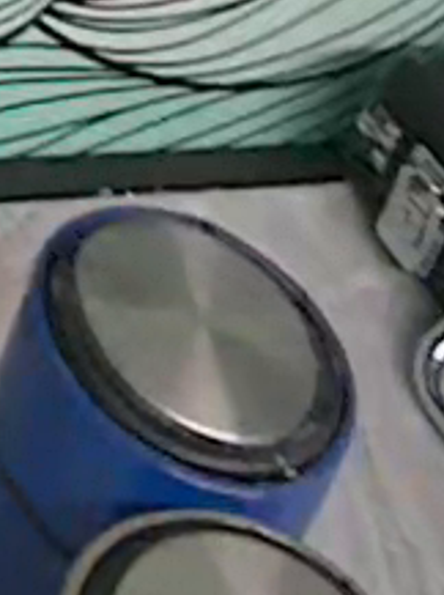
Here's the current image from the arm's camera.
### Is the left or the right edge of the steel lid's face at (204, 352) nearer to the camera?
Left.

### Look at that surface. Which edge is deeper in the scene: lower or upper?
Upper.

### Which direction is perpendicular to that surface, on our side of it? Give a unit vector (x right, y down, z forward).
x=0.40, y=-0.62, z=-0.67

